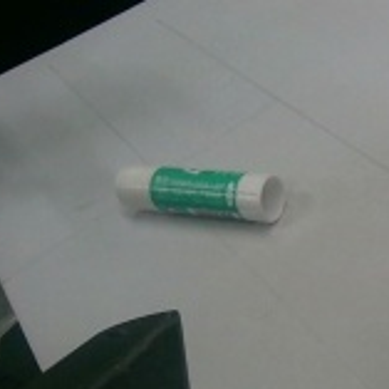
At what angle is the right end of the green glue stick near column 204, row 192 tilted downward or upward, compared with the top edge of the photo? Down by 5°
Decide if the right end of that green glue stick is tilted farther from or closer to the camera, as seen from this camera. Closer
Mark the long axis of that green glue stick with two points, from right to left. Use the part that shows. column 284, row 199 and column 117, row 185
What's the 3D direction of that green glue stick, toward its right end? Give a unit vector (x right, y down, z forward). (0.78, 0.05, -0.63)
